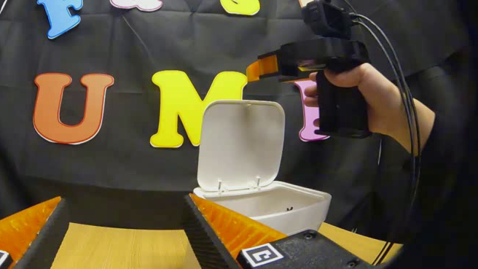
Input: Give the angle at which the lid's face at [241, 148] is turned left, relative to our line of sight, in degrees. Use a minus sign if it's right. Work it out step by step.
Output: Normal (right, down, forward): x=0.42, y=0.11, z=-0.90
Result: -26
